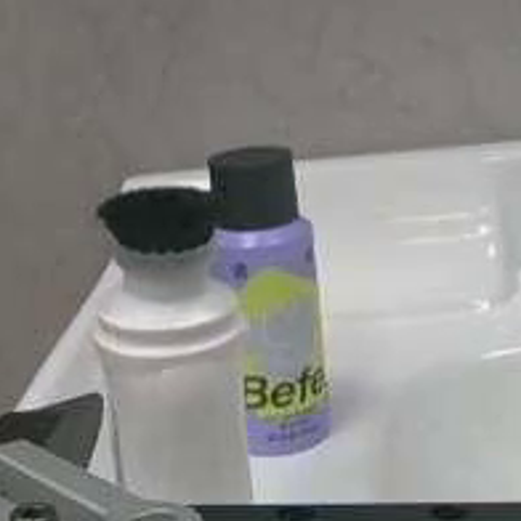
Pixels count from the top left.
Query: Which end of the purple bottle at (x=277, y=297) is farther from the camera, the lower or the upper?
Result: Lower.
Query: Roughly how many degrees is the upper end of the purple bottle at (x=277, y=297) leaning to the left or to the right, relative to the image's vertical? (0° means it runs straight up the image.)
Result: Left by 10°.
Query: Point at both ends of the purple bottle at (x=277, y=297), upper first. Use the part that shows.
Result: (x=251, y=146) and (x=304, y=452)
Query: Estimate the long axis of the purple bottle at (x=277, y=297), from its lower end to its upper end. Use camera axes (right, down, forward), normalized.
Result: [-0.17, -0.95, -0.25]
